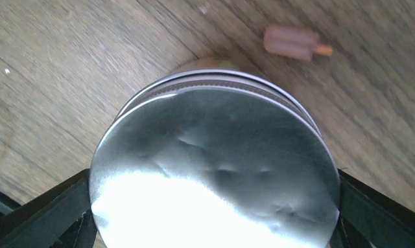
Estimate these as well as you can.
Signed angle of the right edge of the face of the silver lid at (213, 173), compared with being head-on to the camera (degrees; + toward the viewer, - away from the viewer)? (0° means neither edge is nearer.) 3
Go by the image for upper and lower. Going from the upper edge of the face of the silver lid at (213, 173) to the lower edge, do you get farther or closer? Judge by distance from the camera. farther
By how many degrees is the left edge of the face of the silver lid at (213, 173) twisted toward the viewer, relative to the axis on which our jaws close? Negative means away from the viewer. -3
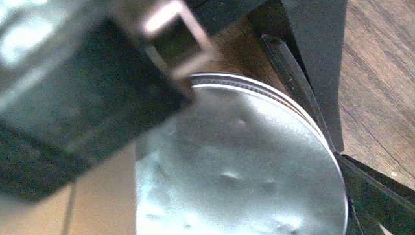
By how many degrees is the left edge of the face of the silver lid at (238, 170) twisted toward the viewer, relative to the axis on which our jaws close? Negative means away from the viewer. 2
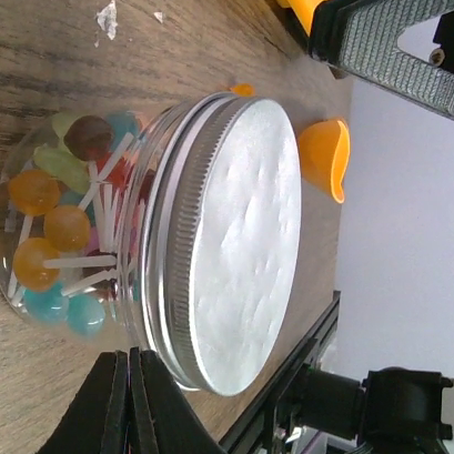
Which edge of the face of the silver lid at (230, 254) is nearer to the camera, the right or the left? the left edge
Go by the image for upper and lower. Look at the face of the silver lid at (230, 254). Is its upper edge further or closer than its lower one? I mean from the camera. closer
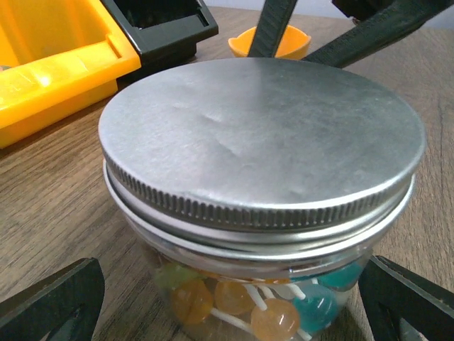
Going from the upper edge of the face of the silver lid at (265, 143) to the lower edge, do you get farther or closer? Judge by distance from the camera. closer
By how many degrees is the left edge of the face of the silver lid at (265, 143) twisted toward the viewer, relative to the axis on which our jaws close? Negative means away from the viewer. 1
